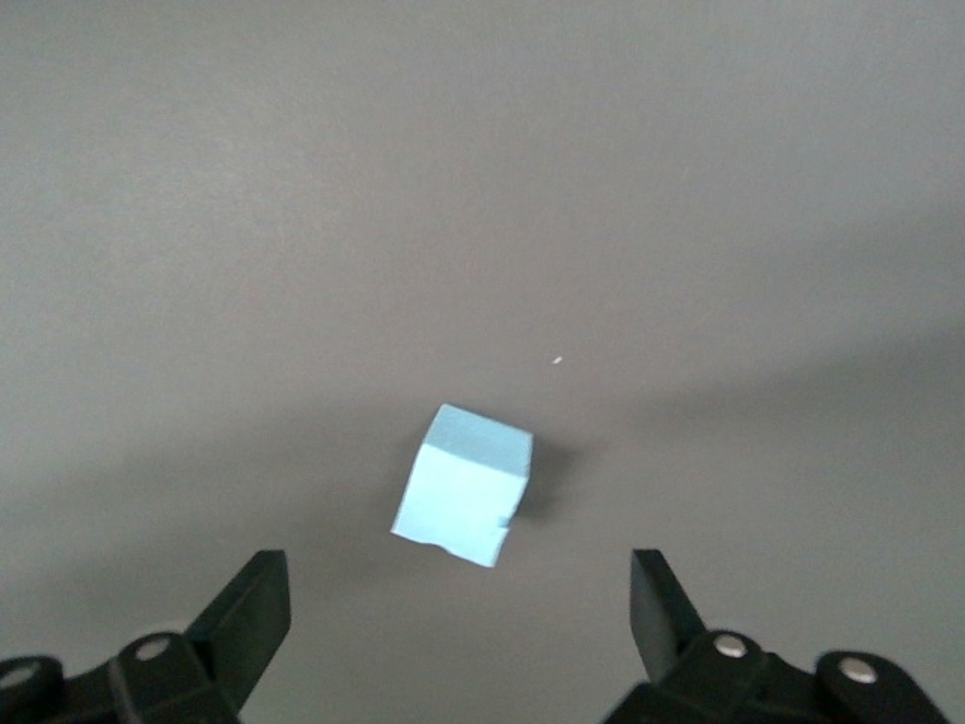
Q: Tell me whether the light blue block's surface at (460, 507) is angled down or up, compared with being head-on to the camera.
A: Down
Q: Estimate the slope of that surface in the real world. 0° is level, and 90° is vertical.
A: 2°
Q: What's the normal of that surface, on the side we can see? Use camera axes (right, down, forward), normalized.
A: [-0.13, 0.24, -0.96]
